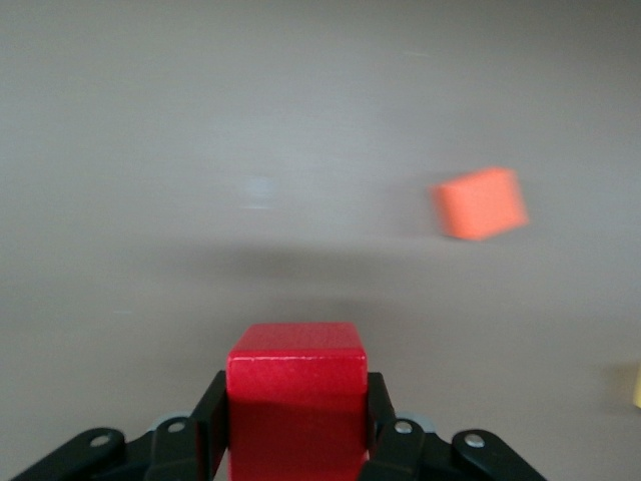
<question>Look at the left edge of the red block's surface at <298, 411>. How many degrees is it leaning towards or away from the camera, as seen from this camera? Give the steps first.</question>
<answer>Normal (right, down, forward): x=-0.04, y=0.04, z=-1.00
Result: away by 6°</answer>
